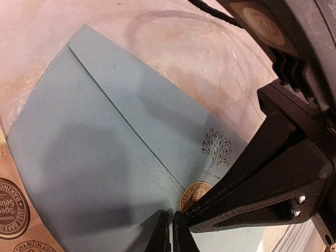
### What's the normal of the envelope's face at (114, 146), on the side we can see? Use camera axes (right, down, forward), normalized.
x=0.53, y=-0.11, z=-0.84

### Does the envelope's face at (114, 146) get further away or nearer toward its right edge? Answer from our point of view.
further away

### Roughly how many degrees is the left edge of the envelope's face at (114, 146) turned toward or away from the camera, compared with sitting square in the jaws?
33° toward the camera

